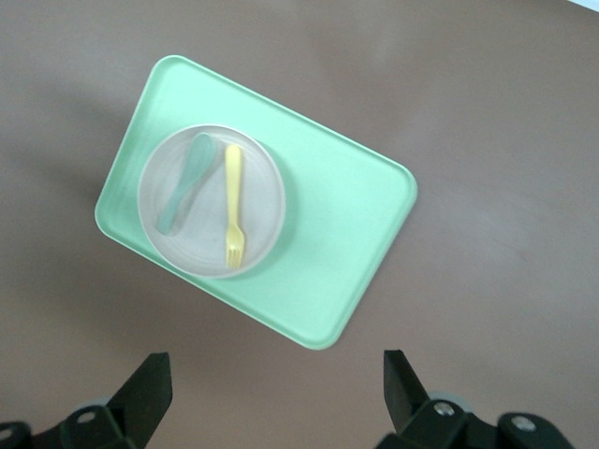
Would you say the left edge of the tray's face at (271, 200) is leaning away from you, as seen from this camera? Yes.
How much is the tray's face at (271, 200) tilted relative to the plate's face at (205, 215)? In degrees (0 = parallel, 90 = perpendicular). 1 deg.
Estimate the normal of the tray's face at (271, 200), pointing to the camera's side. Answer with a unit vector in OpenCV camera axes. [-0.14, 0.07, -0.99]
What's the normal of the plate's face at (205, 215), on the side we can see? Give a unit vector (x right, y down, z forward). [-0.12, 0.08, -0.99]
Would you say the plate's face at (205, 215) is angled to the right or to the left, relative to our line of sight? Left.
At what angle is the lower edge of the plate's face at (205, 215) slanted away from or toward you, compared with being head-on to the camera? Away by 4 deg.
